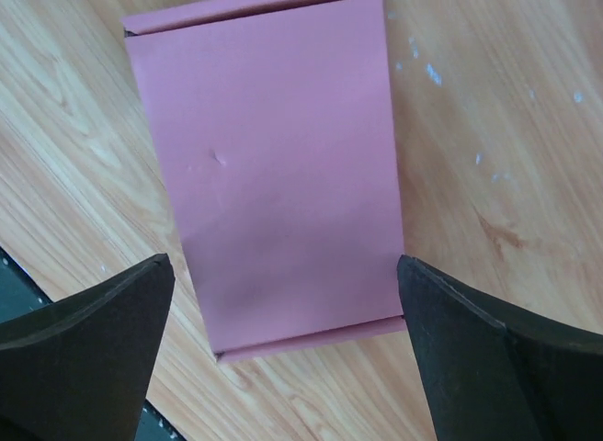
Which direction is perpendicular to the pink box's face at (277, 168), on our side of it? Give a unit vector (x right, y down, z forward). x=0.08, y=0.32, z=-0.94
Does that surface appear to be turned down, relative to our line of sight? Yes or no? Yes
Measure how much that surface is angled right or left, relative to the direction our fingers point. Right by 4 degrees
